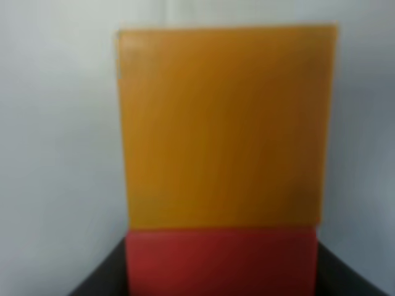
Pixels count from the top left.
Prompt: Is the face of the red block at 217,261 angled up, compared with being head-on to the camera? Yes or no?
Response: no

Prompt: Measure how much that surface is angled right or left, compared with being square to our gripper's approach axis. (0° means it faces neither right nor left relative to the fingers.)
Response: left by 3°

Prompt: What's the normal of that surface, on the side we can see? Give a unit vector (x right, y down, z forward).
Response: (-0.02, 0.18, -0.98)

